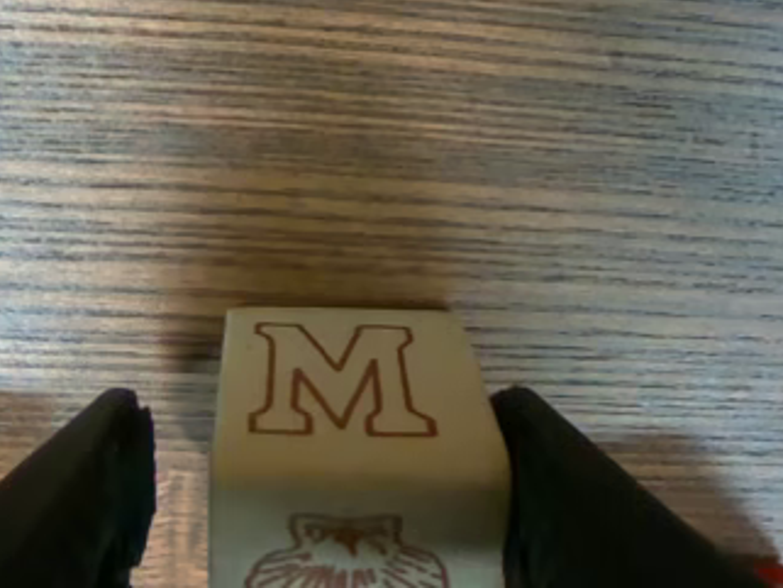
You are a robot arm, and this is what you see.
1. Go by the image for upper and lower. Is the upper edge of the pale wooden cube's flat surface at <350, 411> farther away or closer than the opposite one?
farther away
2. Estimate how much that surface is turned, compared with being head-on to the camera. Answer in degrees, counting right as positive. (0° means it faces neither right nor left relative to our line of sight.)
5
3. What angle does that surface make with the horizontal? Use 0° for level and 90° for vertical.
86°
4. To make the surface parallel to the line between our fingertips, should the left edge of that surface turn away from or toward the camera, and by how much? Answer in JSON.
{"turn": "away", "degrees": 2}
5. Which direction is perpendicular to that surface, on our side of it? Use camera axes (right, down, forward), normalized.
[0.09, -0.82, -0.57]
